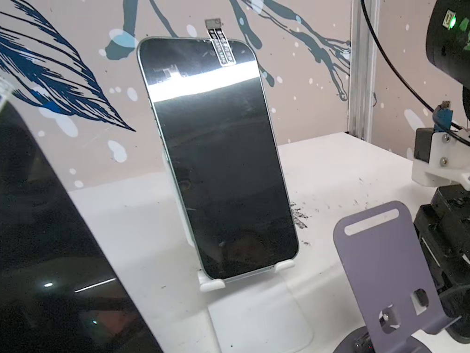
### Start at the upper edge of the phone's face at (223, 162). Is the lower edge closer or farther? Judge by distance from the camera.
Closer

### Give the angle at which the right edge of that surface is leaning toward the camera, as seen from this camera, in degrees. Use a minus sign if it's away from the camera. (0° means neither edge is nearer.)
-5

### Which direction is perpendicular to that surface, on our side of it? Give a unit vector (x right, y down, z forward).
x=0.12, y=-0.13, z=-0.98

